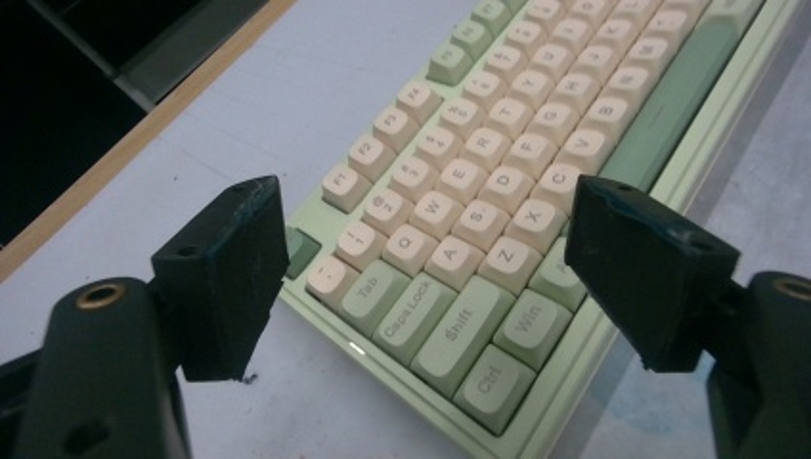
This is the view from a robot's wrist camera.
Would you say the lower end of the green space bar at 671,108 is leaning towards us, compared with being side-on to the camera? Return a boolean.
true
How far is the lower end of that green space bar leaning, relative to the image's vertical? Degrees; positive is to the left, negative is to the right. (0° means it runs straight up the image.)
33
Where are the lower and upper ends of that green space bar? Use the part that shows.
622,185 and 731,14
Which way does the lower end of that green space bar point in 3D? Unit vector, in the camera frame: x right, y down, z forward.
(-0.60, 0.76, -0.24)
